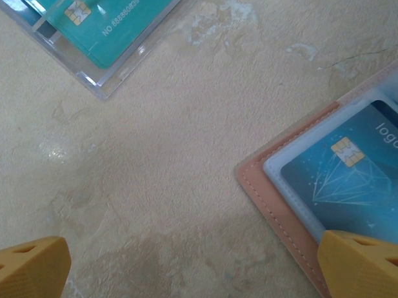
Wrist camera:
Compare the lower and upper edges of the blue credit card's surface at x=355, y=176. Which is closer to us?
lower
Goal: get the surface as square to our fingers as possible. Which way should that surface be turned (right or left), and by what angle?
turn it right by 16 degrees
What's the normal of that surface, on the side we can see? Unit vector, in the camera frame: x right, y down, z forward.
(-0.18, -0.25, -0.95)
